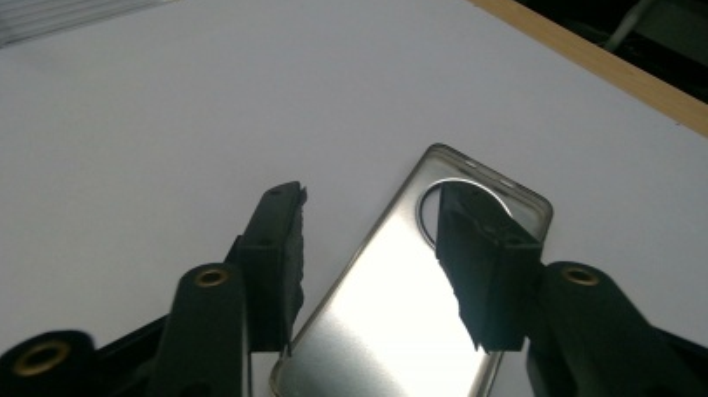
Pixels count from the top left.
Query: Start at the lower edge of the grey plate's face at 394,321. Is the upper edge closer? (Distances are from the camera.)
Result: Nope
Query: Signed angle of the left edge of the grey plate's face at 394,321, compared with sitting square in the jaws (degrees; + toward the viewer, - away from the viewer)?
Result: 6
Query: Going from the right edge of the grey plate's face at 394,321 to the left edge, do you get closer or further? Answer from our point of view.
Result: Closer
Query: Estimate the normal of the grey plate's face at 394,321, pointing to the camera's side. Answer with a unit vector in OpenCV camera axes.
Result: [0.16, -0.56, -0.81]
